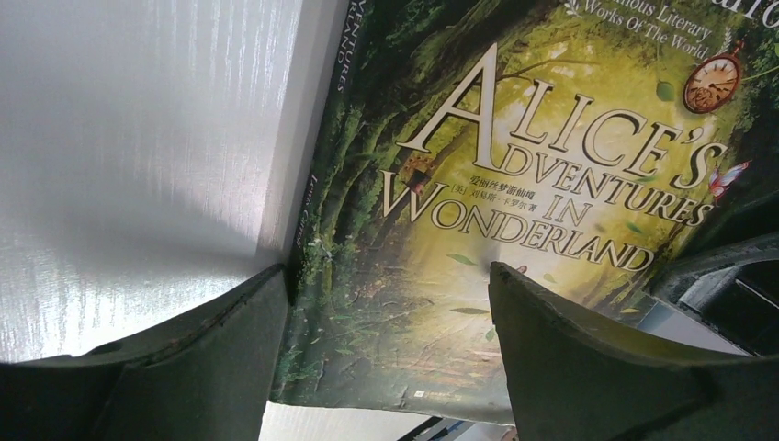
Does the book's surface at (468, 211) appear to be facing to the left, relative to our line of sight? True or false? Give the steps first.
Normal (right, down, forward): (0.13, 0.51, -0.85)
Result: false
